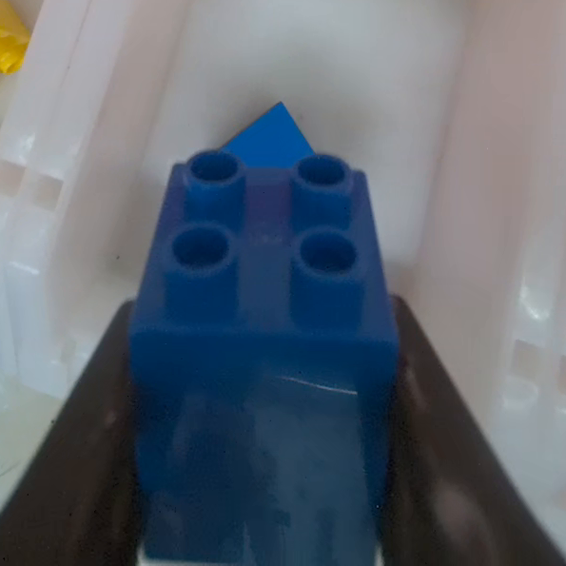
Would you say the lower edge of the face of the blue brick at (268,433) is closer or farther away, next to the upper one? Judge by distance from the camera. Farther away
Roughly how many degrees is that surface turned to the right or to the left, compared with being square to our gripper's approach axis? 3 deg left
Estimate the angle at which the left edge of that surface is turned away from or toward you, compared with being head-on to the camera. 1 deg away
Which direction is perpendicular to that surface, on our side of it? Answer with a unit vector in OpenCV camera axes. [0.00, 0.55, -0.84]
